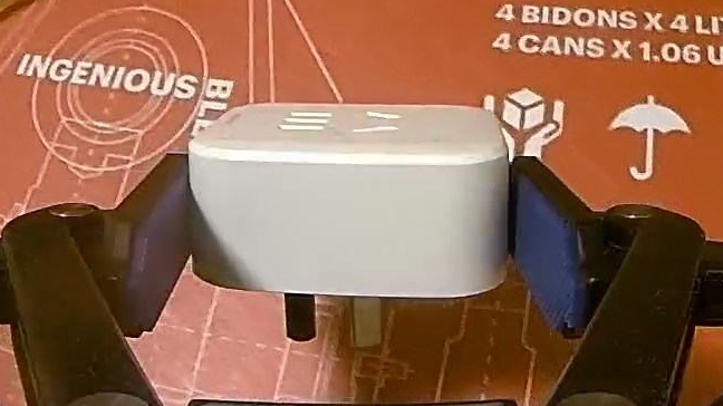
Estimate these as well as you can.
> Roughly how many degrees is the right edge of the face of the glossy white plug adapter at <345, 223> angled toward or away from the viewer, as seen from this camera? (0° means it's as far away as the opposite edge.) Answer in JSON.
{"direction": "toward", "degrees": 10}
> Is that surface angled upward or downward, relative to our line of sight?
down
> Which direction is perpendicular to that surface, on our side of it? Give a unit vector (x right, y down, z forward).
(-0.13, 0.40, -0.91)
